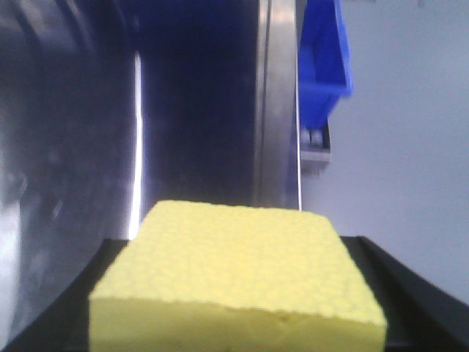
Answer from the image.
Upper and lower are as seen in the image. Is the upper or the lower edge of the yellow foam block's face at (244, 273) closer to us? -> The lower edge
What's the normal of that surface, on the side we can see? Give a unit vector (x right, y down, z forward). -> [0.07, -0.94, -0.34]
